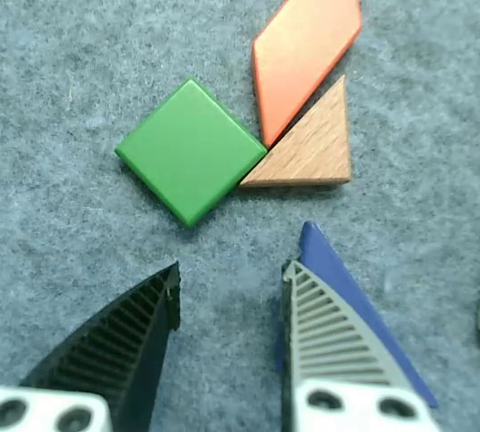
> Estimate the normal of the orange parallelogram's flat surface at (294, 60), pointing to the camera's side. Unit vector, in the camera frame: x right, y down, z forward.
x=0.04, y=-0.06, z=-1.00
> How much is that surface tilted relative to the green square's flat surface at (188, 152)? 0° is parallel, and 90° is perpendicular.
3°.
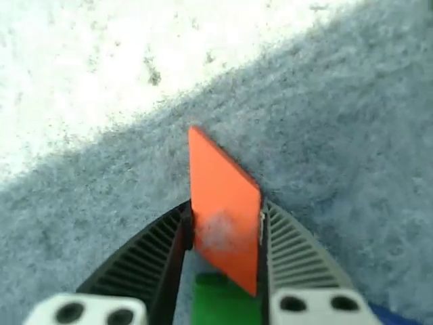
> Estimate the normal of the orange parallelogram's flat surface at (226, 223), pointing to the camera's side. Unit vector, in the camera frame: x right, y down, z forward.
x=-0.18, y=0.33, z=-0.93
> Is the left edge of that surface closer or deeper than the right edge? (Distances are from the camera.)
Deeper.
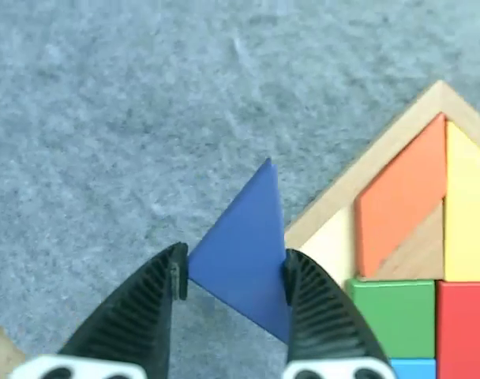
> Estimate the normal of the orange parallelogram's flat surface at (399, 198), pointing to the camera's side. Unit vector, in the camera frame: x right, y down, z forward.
x=-0.10, y=0.08, z=-0.99
